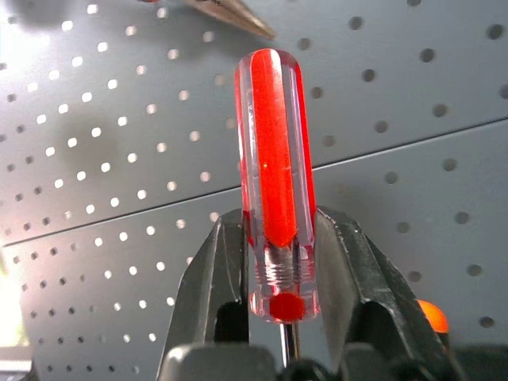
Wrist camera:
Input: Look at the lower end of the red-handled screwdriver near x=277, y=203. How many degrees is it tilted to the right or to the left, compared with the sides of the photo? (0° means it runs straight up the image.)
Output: right by 5 deg
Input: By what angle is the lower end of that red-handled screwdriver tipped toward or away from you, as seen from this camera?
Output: toward by 5 deg
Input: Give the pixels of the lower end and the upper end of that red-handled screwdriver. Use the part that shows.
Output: x=290, y=362 and x=264, y=49
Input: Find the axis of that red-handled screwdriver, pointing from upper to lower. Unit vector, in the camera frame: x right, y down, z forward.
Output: [0.07, 0.99, -0.11]
